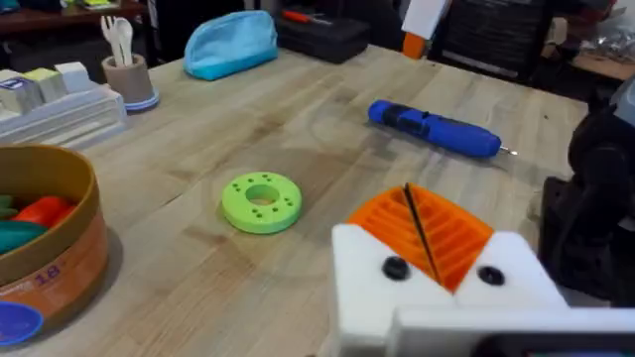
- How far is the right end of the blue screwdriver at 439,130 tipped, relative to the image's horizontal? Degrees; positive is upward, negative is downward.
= -18
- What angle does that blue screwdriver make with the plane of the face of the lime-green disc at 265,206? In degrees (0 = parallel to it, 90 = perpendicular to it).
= 3 degrees
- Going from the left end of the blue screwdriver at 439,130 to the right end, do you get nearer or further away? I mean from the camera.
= Nearer
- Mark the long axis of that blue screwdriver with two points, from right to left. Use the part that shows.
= 516,156 and 369,107
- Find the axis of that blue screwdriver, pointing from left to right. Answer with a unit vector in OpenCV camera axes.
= (0.84, 0.37, -0.39)
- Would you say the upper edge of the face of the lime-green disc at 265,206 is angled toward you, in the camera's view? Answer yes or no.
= No
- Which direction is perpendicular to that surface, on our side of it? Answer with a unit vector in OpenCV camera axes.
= (0.11, -0.77, -0.63)
